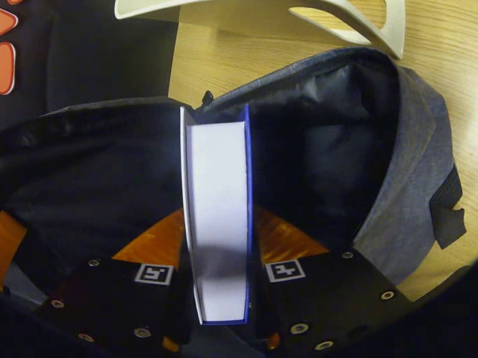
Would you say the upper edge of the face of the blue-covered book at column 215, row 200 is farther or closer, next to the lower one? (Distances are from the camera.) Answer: closer
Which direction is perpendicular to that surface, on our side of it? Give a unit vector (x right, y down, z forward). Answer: x=0.05, y=0.17, z=-0.98
